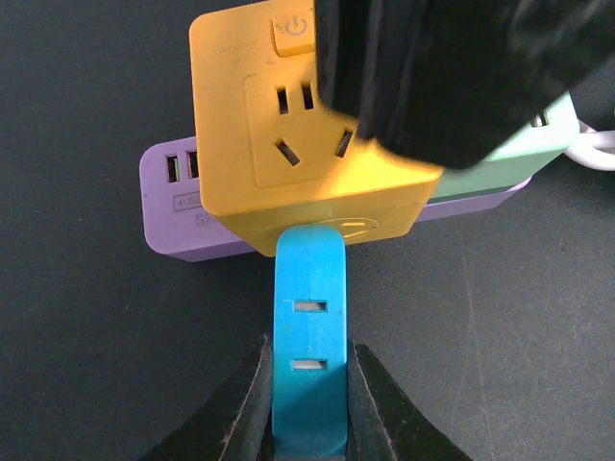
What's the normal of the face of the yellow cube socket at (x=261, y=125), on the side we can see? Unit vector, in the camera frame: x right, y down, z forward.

x=-0.09, y=-0.21, z=-0.97

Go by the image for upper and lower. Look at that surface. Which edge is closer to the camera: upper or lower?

Lower.

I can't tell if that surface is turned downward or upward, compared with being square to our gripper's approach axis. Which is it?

Up.

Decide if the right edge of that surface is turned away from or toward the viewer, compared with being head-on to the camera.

Toward.

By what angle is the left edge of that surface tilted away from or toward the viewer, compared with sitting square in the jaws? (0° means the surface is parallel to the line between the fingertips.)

Away by 4 deg.

